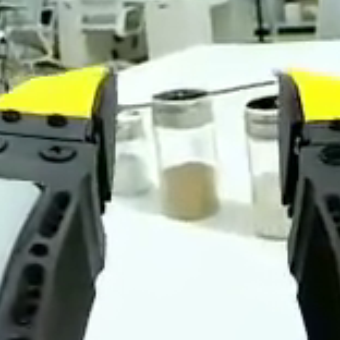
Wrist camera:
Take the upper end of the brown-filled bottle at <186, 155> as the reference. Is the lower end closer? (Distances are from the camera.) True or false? false
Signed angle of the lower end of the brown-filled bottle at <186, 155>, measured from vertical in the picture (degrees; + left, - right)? -4
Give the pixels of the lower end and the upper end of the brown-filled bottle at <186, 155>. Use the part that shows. <191, 219> and <181, 89>
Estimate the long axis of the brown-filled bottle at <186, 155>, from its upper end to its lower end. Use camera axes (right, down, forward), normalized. (0.07, 0.89, 0.45)
